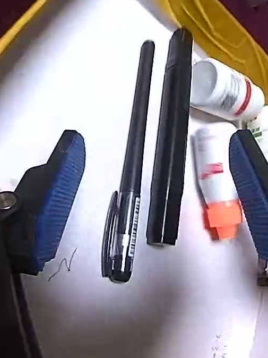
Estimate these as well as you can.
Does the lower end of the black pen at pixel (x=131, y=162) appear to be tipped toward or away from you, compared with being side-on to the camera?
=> Toward me
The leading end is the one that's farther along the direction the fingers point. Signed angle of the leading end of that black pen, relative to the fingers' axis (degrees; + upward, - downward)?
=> 33
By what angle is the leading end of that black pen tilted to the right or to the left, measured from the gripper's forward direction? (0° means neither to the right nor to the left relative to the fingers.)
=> 7° to the right
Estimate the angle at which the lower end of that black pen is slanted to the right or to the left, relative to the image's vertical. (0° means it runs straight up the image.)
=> 8° to the left
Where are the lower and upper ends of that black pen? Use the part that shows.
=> (x=114, y=281) and (x=150, y=40)
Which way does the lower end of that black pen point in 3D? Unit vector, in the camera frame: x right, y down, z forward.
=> x=-0.13, y=0.94, z=-0.33
